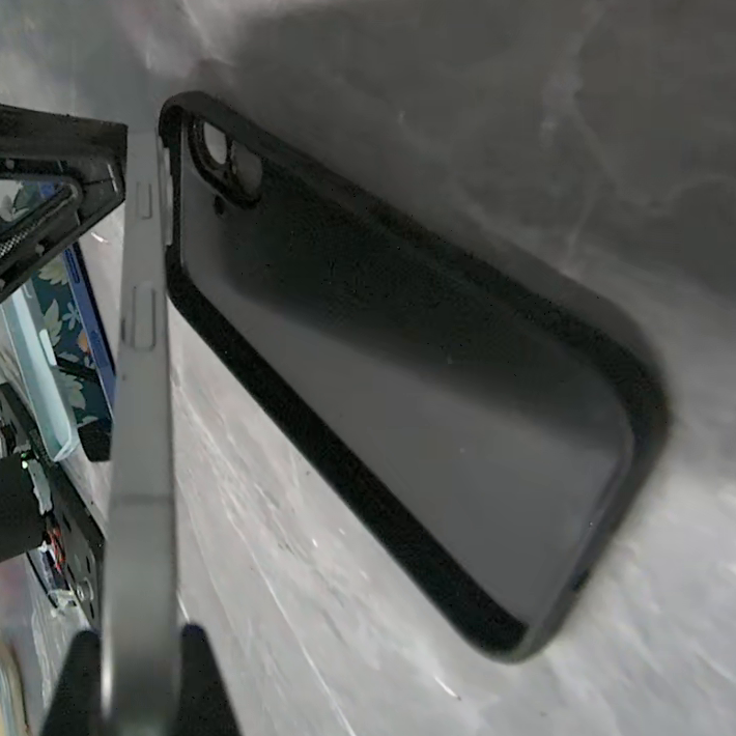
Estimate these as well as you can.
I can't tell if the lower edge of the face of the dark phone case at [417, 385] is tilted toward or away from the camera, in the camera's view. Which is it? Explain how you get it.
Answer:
Normal (right, down, forward): x=-0.72, y=0.30, z=-0.63
Result: Away.
